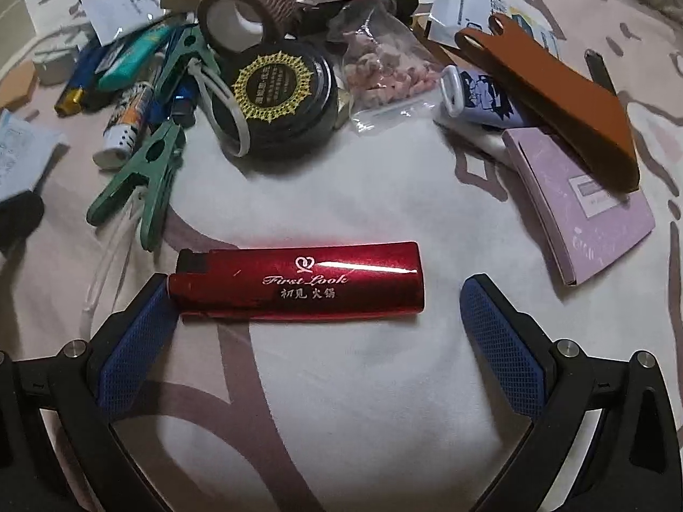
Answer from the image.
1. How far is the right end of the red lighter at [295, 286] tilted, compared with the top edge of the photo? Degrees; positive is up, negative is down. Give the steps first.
Ends: right [423, 273]; left [168, 289]
Result: 4
